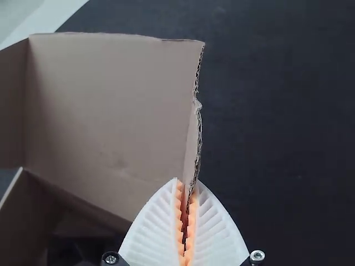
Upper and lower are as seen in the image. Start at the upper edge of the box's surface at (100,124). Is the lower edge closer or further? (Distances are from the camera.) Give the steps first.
Normal (right, down, forward): x=-0.39, y=0.21, z=-0.90
Result: Further.
